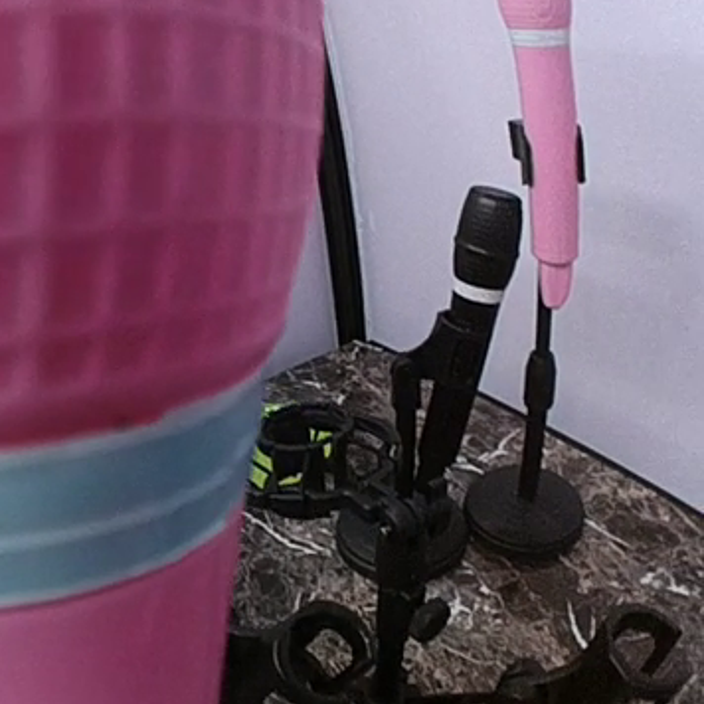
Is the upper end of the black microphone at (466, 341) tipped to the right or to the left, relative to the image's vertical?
Right
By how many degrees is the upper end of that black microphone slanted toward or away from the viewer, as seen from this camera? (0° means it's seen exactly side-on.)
24 degrees toward
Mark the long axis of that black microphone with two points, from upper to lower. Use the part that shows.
(496, 188) and (423, 490)
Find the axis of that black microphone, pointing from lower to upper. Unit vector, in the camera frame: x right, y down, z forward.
(0.17, -0.89, -0.43)
